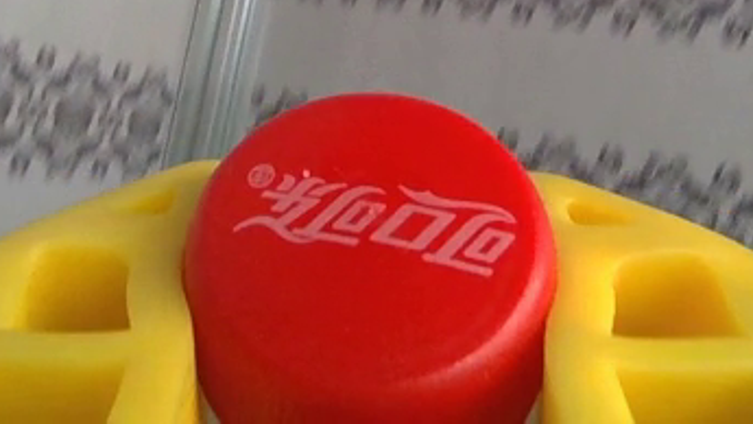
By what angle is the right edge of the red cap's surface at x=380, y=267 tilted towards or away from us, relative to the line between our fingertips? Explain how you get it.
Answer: Normal (right, down, forward): [0.01, -0.44, -0.90]
Line between the fingertips: [1.00, 0.00, 0.01]
Result: 0 degrees.
